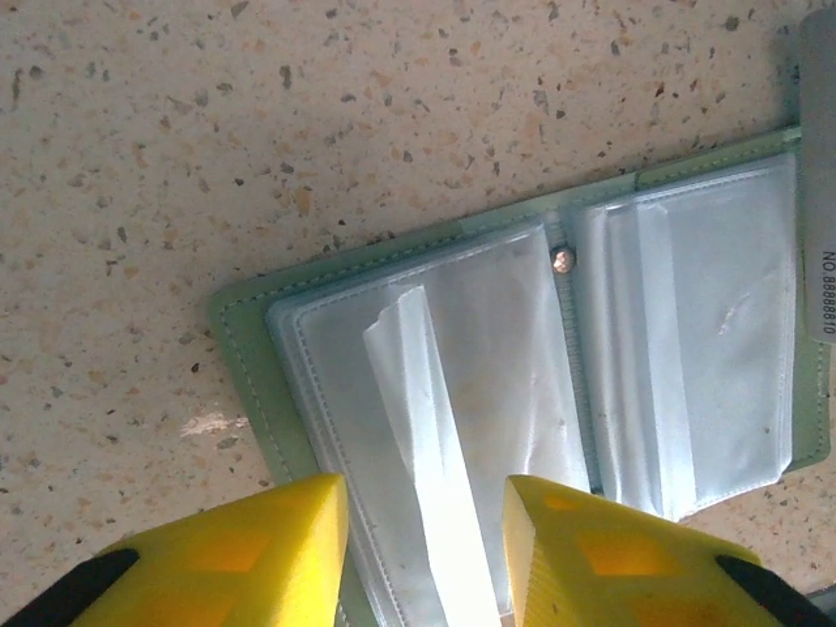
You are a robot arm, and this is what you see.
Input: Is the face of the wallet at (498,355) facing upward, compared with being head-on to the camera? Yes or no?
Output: No
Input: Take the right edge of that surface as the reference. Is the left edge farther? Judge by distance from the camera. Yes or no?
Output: No
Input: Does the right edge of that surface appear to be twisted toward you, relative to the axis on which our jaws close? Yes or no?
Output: No
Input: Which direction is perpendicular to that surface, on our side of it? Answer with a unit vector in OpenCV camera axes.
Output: x=0.19, y=0.20, z=-0.96
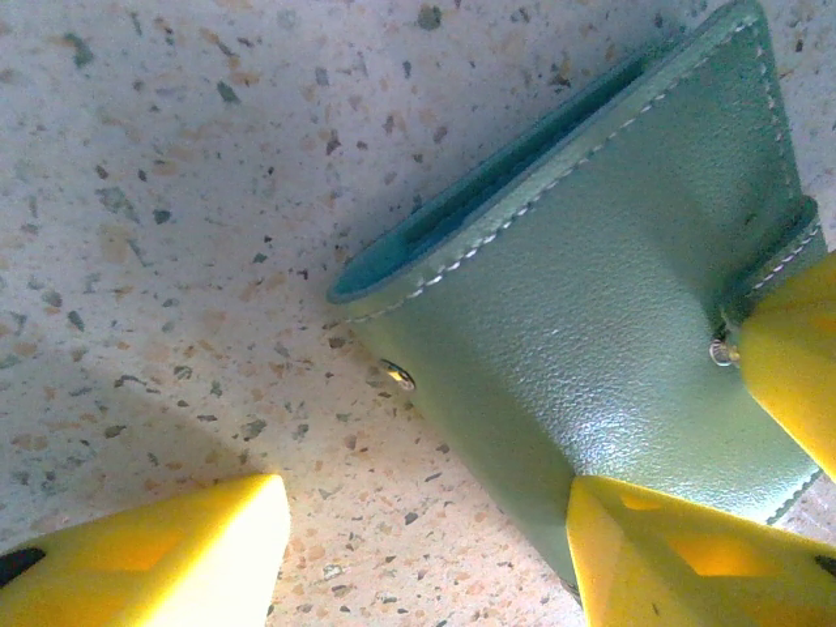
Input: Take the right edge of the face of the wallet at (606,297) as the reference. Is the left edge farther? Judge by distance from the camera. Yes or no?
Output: No
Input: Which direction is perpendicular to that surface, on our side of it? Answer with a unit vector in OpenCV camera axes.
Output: x=0.33, y=0.29, z=-0.90
